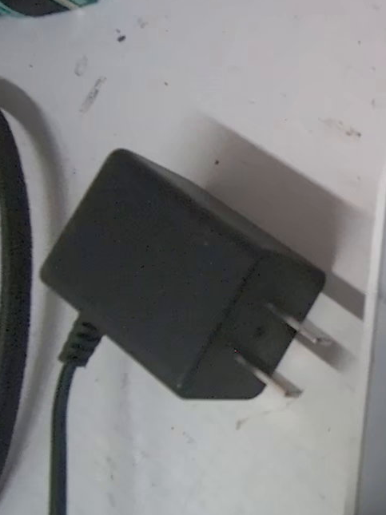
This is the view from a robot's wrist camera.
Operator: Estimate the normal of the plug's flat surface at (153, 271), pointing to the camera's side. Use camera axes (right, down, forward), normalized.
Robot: (-0.65, -0.25, -0.72)
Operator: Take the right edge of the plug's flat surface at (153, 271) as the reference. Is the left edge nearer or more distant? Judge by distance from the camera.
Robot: more distant
